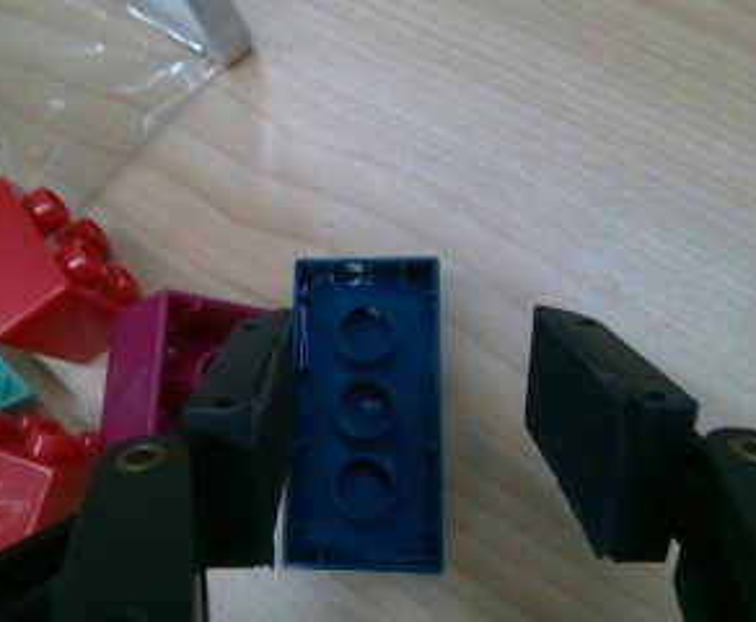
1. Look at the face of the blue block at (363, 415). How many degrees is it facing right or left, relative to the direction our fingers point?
5° left
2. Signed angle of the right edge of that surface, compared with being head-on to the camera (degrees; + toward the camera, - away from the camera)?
4
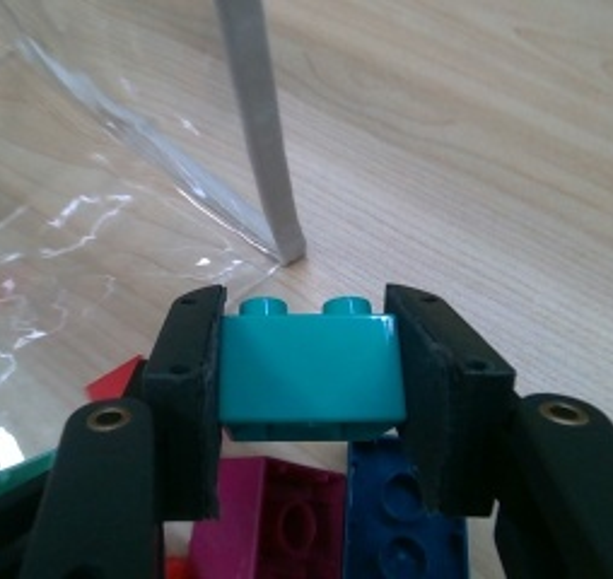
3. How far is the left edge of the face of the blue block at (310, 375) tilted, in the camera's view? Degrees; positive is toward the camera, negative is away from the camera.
8
